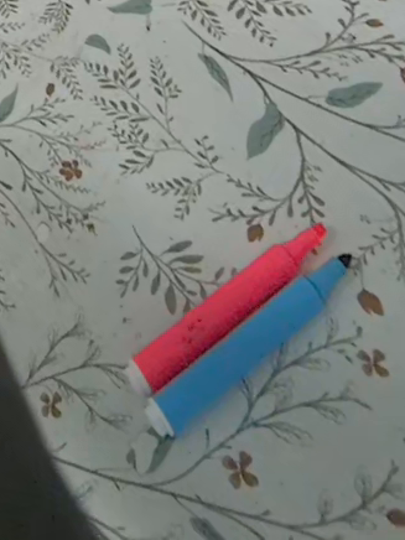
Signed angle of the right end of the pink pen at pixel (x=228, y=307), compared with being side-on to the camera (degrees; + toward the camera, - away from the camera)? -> -15
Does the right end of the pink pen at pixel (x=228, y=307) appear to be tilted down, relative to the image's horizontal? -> No
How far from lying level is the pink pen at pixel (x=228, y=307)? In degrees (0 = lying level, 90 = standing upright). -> 1 deg
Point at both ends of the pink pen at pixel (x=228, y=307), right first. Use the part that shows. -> (x=325, y=228) and (x=133, y=386)
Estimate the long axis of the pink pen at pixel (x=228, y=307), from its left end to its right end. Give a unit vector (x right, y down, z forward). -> [0.77, -0.59, 0.25]
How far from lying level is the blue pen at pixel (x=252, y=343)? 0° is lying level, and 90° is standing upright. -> 1 deg
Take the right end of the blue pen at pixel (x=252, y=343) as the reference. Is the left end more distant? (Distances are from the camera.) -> No
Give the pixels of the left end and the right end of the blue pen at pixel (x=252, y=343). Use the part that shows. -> (x=153, y=428) and (x=352, y=258)
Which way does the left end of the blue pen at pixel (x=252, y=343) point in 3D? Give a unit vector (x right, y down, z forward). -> [-0.77, 0.60, -0.24]
